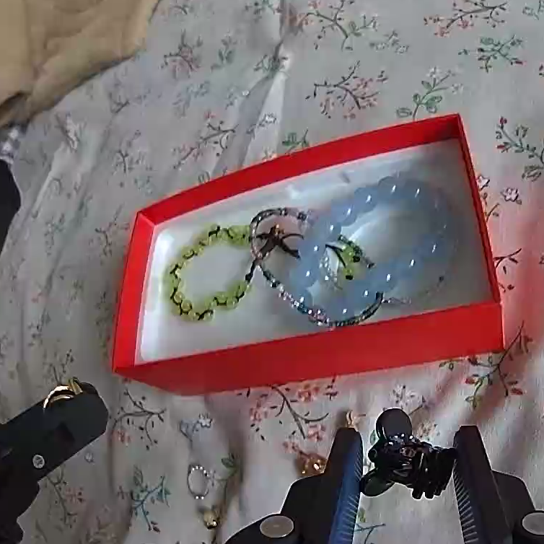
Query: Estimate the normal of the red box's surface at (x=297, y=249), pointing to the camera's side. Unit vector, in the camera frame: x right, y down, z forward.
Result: (-0.50, -0.33, -0.80)
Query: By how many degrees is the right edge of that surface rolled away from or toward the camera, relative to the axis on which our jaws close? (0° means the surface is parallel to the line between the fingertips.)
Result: 13° toward
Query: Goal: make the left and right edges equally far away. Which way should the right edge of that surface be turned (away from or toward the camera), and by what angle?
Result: Turn it 29° away from the camera
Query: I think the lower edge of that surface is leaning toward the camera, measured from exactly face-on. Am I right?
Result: Yes
